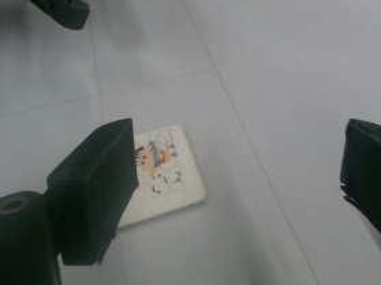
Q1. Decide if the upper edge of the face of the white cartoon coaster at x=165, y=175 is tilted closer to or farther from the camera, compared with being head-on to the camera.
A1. farther

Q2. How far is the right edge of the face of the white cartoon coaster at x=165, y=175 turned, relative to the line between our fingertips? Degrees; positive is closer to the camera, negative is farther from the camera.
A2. -1

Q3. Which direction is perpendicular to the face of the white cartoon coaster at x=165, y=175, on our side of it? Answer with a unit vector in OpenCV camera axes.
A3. [-0.03, -0.54, -0.84]

